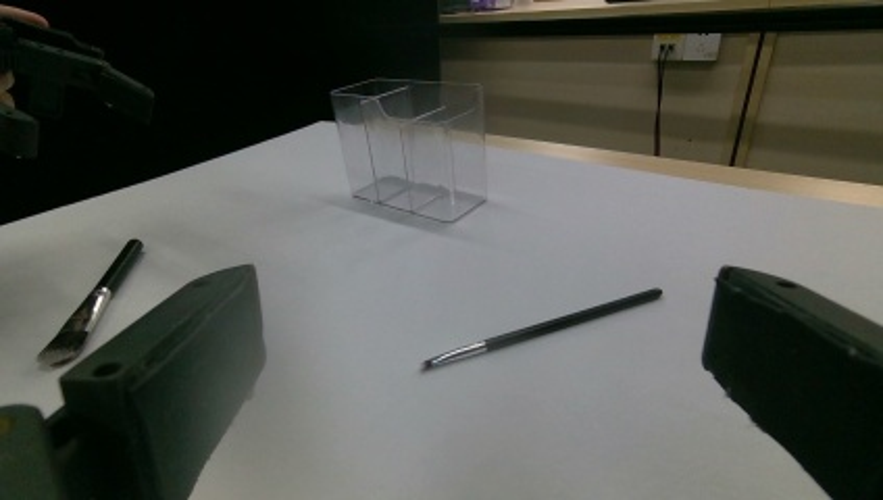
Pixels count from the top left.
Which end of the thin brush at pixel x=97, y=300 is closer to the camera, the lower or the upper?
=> The lower end.
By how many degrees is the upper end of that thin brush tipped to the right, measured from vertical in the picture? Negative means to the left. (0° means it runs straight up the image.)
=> 35
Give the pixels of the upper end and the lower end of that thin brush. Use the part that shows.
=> x=138, y=240 and x=49, y=367
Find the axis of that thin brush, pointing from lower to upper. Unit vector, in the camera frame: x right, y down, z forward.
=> [-0.24, -0.48, 0.84]
